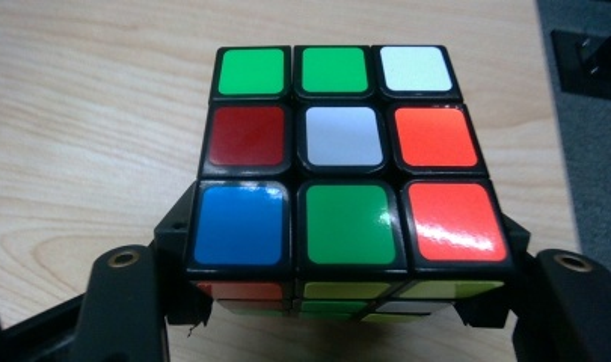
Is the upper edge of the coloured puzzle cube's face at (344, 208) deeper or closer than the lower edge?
Deeper.

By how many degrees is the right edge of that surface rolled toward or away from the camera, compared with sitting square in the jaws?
1 degree toward the camera.

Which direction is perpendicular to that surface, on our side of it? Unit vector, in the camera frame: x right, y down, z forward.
x=0.03, y=-0.39, z=-0.92

